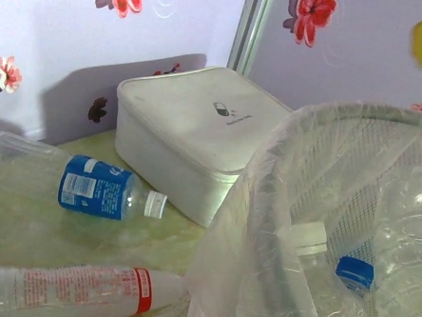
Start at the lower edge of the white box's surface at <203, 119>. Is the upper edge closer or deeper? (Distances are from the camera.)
Deeper

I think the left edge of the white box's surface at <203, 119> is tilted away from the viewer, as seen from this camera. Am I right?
No

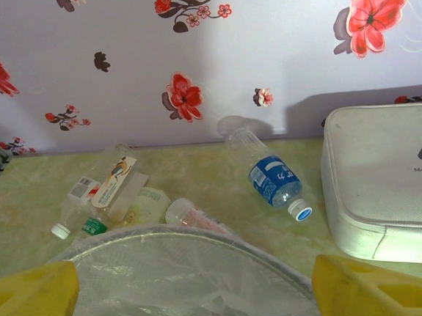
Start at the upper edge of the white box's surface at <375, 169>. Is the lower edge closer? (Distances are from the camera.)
Yes

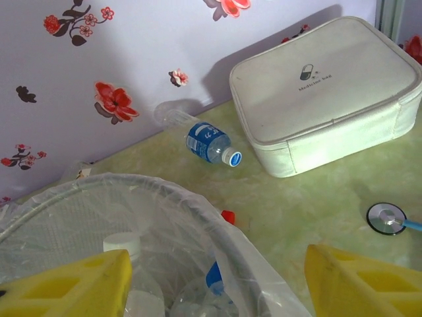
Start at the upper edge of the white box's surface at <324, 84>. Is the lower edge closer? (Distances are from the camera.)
Yes

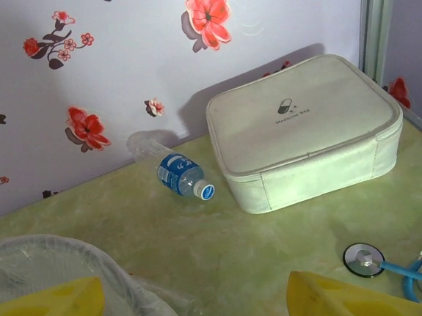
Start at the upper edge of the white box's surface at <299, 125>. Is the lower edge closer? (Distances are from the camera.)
Yes

